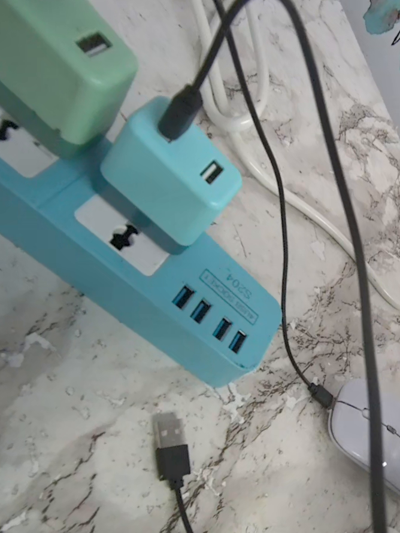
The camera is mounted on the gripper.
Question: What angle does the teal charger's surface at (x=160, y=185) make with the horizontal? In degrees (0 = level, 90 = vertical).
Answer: 85°.

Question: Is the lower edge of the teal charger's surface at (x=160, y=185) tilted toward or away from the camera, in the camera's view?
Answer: Away from the camera.

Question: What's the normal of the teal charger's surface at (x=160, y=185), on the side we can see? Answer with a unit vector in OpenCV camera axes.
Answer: [-0.45, 0.60, -0.66]

